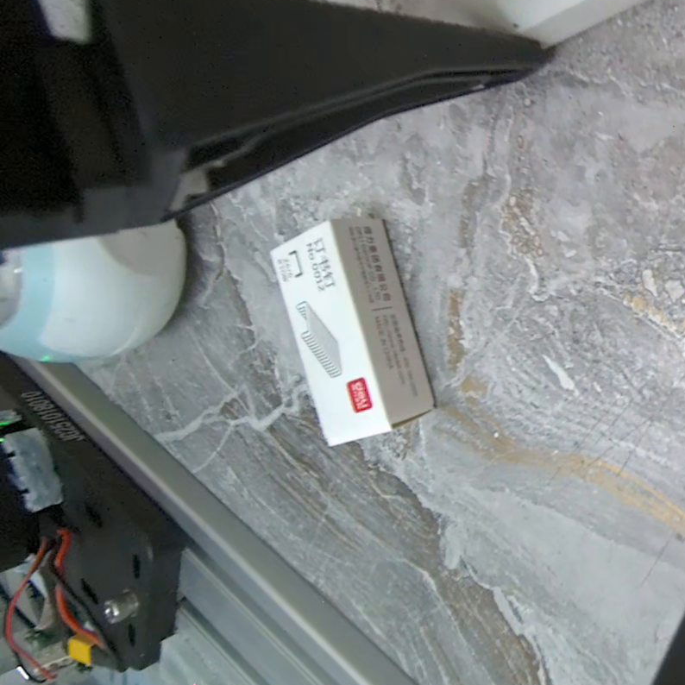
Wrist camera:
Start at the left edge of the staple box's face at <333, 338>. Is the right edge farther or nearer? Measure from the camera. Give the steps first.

Normal (right, down, forward): [-0.84, 0.18, -0.51]
Result: nearer

